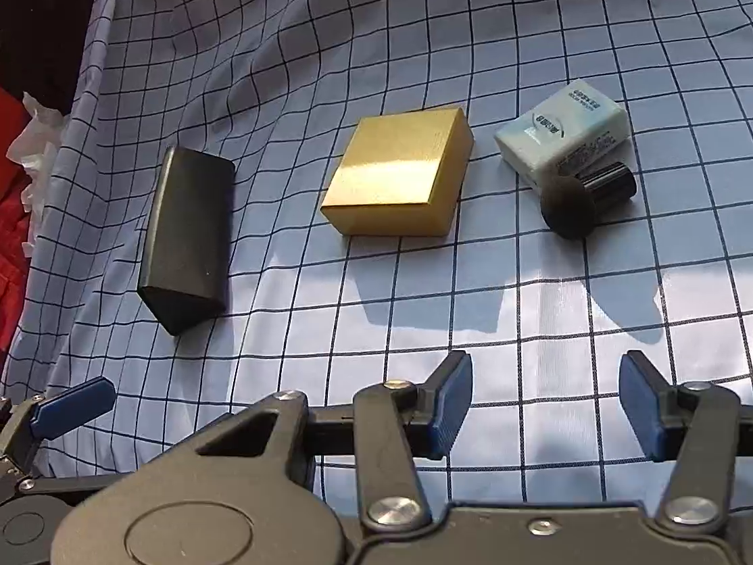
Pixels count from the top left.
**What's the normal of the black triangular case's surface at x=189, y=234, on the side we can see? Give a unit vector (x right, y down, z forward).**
x=0.47, y=-0.59, z=-0.66

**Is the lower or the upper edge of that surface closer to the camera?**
Lower

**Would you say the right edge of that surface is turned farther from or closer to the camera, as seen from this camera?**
Farther

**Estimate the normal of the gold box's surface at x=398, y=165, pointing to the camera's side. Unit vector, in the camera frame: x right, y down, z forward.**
x=-0.45, y=-0.46, z=-0.76

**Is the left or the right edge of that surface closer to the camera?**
Right

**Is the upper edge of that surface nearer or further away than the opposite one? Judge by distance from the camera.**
Further away

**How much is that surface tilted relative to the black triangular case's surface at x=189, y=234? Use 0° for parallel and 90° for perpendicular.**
56°

